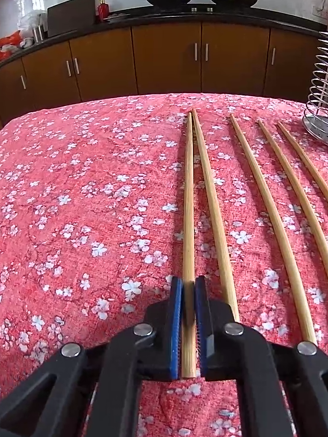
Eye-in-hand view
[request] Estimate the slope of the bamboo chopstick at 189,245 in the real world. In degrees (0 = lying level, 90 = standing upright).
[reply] 1 degree
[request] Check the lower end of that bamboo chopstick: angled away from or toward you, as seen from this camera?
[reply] toward me
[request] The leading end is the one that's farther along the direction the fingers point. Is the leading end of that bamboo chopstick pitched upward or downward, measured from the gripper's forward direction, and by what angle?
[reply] 36 degrees upward
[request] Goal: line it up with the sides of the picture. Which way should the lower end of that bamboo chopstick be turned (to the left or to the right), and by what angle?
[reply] 0 degrees
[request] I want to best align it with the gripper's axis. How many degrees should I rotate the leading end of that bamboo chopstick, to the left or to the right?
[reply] 0 degrees
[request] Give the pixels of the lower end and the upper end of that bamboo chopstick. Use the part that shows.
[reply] 189,377 and 188,112
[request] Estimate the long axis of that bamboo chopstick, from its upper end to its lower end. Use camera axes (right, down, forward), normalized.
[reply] (-0.07, 0.76, -0.65)
